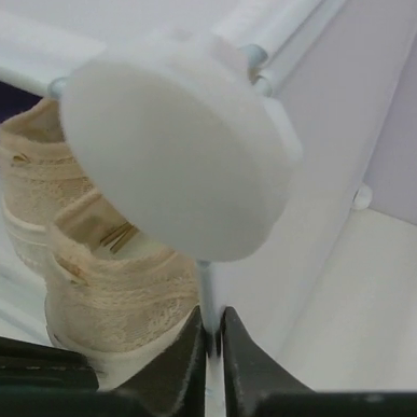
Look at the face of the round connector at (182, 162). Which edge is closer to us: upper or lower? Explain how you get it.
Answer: Normal (right, down, forward): [-0.29, 0.55, -0.78]
Result: upper
